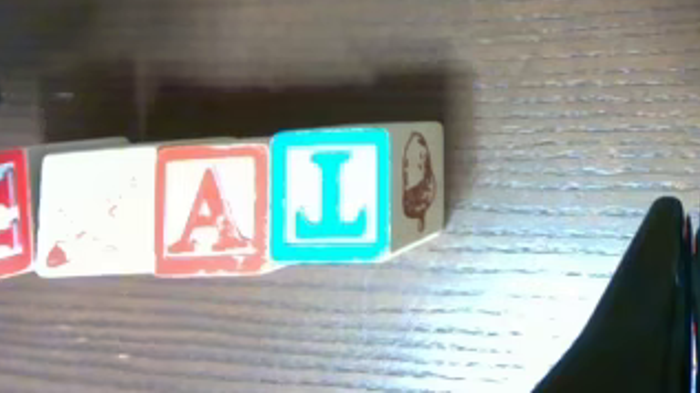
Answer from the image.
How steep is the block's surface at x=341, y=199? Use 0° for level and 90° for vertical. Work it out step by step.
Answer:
Normal (right, down, forward): [-0.50, 0.11, -0.86]
Up: [-0.50, 0.12, -0.86]
Result: 0 degrees.
